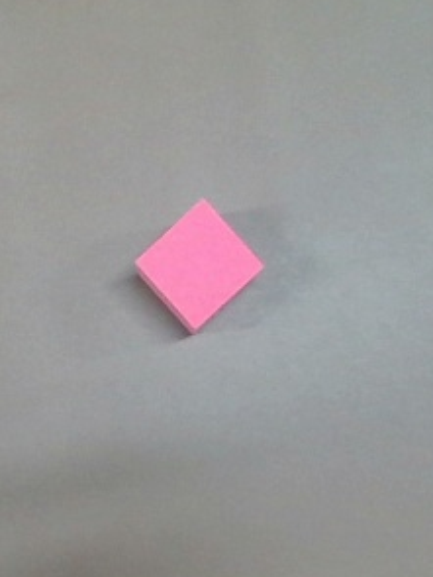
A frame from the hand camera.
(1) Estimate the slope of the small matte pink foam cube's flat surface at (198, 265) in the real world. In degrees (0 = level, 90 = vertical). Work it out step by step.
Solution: Normal (right, down, forward): [0.05, -0.10, -0.99]
Up: [0.03, -0.11, -0.99]
Result: 1 degree
